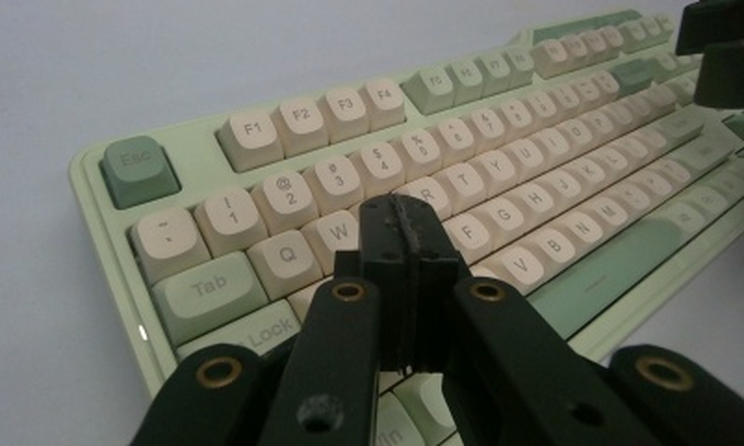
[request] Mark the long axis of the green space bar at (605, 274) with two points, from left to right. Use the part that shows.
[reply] (547, 319) and (672, 224)
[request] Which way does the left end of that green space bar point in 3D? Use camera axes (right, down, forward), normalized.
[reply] (-0.80, 0.35, -0.49)
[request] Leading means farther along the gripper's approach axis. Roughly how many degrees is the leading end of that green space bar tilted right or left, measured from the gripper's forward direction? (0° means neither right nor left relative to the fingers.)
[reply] Right by 57°.
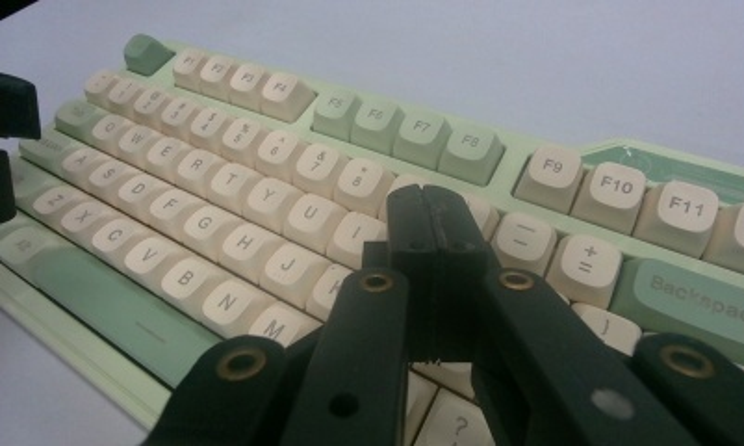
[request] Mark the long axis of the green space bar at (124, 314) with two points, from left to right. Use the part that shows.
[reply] (40, 253) and (196, 366)
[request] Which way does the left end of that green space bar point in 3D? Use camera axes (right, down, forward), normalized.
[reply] (-0.84, -0.34, 0.43)
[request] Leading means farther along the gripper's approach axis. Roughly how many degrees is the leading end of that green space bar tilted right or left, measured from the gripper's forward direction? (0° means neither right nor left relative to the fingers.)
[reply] Left by 61°.
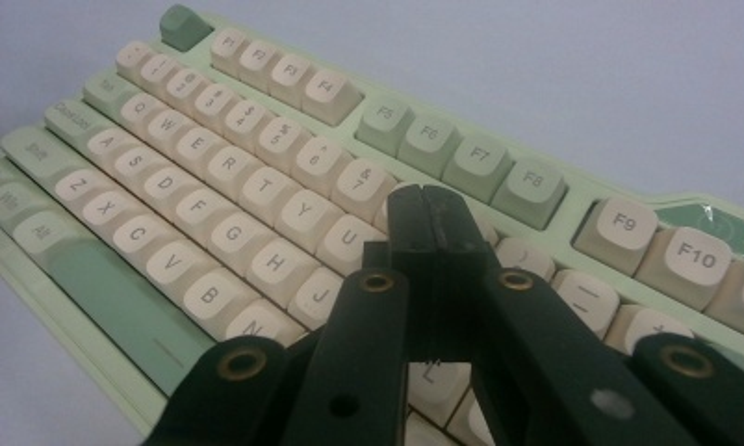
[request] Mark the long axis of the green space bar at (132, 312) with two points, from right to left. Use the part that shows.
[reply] (192, 373) and (65, 246)
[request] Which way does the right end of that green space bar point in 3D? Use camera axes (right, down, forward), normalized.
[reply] (0.78, 0.46, -0.42)
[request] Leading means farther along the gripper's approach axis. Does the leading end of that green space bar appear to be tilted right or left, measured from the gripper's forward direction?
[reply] Left.
